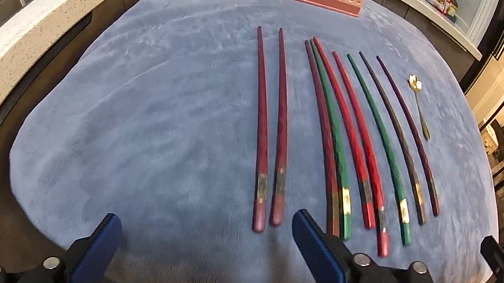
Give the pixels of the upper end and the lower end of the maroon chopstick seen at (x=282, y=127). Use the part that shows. (x=280, y=28) and (x=275, y=226)
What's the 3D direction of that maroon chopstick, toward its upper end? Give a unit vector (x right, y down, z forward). (0.11, -0.83, 0.55)
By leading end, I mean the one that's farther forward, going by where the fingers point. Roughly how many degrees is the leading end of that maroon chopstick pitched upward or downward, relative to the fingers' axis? 45 degrees upward
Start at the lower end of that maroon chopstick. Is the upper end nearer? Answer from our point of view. no
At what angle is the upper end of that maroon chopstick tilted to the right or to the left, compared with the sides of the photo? 1 degree to the right
